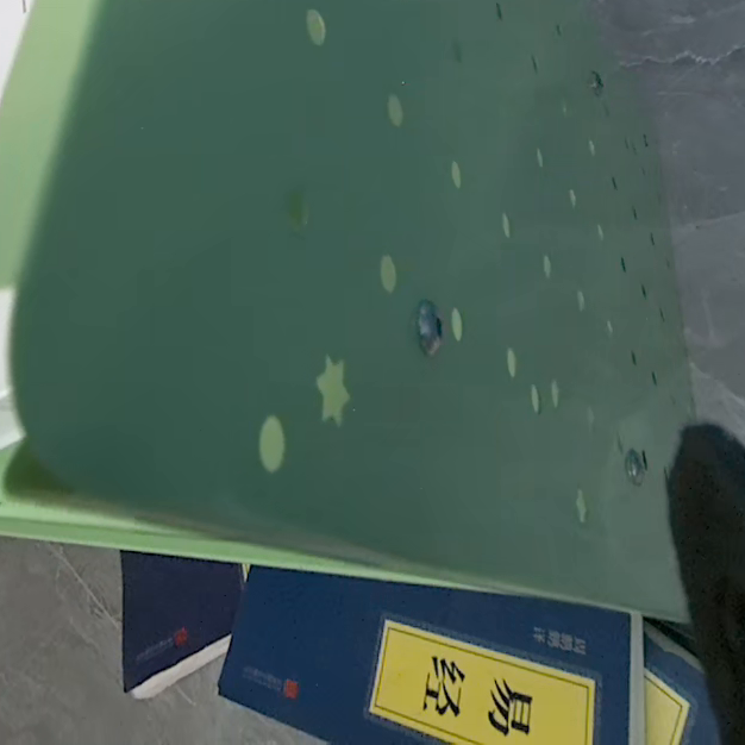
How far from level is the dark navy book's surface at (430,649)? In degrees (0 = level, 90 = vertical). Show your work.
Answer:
Normal (right, down, forward): [-0.51, -0.31, -0.80]
Up: [-0.49, -0.21, -0.85]
Result: 7°
